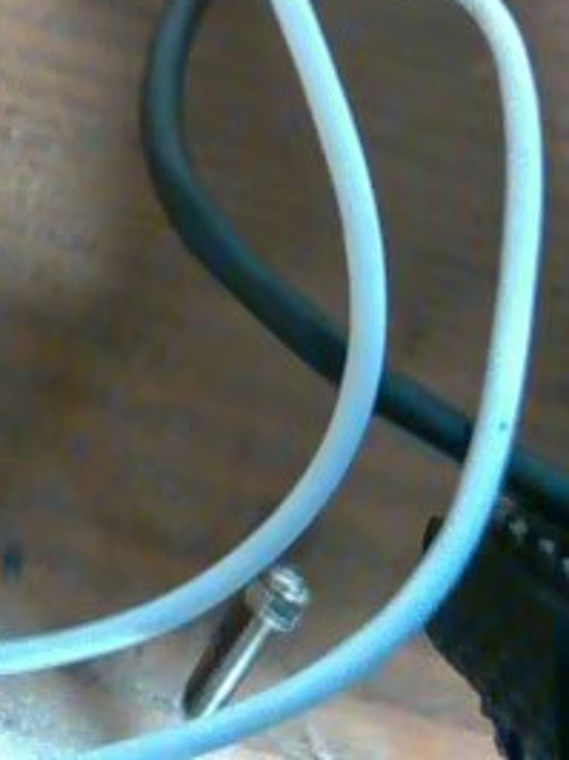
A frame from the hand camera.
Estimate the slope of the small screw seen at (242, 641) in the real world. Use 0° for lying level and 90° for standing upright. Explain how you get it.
Ends: upper (295, 570); lower (188, 713)
Axis, lower to upper (right, down, forward): [0.59, -0.80, 0.10]
Up: [0.28, 0.04, -0.96]
Result: 2°

